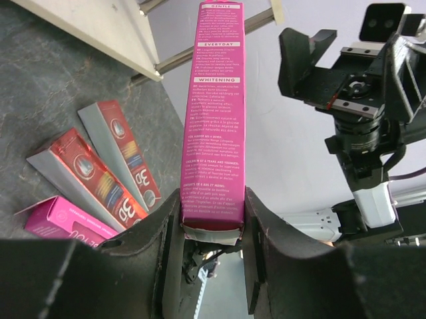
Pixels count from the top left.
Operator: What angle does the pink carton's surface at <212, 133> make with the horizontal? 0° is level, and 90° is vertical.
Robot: 66°.
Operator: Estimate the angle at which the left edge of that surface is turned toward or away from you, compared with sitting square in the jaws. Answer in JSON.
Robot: {"direction": "none", "degrees": 0}
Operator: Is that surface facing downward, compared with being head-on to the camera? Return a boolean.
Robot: False
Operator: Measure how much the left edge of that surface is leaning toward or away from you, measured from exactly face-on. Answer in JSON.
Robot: {"direction": "away", "degrees": 1}
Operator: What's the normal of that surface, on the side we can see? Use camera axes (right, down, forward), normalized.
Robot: (-0.02, -0.40, -0.92)
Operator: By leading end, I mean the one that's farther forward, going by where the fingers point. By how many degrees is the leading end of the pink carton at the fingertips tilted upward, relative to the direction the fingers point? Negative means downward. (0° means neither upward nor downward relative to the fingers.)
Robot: 16
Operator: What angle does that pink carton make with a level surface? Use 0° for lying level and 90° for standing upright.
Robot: 11°.
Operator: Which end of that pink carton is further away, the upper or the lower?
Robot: The upper end.
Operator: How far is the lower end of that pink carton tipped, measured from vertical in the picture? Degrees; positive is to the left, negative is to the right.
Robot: 3
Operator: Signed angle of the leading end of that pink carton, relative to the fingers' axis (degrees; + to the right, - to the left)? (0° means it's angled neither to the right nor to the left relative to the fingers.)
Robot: 3
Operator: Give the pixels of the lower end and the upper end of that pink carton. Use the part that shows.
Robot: <209, 243> and <221, 1>
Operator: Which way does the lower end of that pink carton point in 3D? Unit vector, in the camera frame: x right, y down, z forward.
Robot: (-0.04, 0.91, -0.40)
